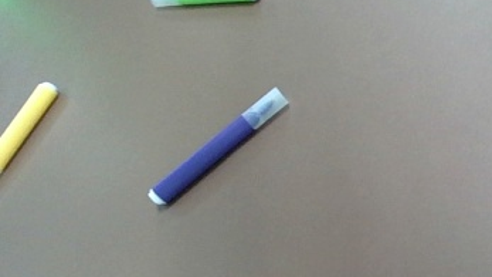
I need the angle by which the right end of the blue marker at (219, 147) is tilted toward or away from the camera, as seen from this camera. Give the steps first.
Ends: right (282, 95); left (153, 201)
Axis, left to right (right, down, forward): [0.76, -0.65, -0.05]
Result: 5° toward the camera.

